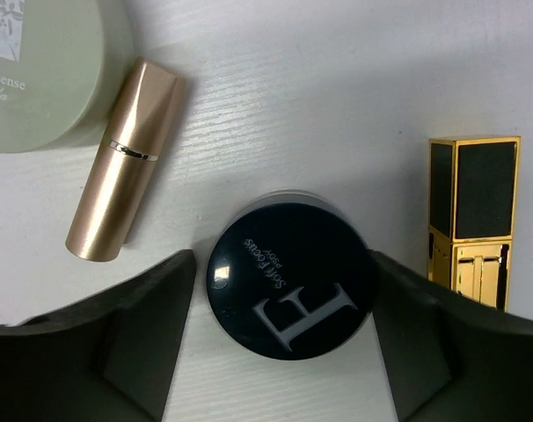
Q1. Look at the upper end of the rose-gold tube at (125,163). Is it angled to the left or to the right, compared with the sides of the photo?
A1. right

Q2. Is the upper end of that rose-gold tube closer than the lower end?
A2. yes

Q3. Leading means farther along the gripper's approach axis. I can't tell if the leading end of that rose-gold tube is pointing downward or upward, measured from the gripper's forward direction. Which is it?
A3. up

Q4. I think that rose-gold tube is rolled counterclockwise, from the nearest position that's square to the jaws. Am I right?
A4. no

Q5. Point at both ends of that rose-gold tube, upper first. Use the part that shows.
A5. (162,67) and (89,260)

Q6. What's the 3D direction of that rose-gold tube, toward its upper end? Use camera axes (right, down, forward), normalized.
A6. x=0.44, y=-0.85, z=-0.27

